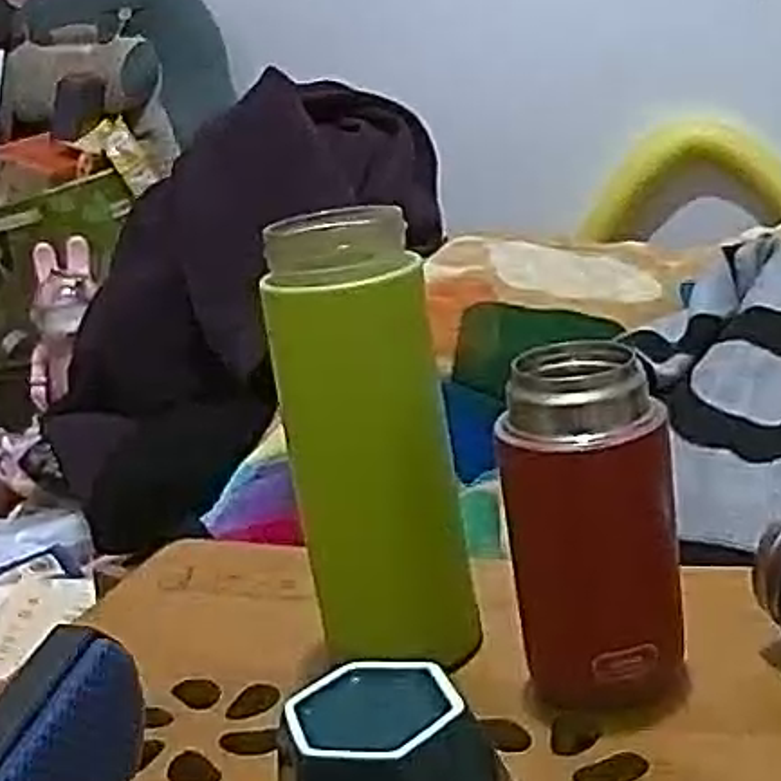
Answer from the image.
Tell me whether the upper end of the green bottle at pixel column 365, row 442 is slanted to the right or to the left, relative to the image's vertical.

To the left.

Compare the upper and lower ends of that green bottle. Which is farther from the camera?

The lower end.

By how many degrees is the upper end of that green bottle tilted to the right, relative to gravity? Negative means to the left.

0

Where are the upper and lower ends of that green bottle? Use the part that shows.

column 330, row 210 and column 406, row 672

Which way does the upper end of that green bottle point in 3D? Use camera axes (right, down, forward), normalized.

x=-0.14, y=-0.95, z=-0.29

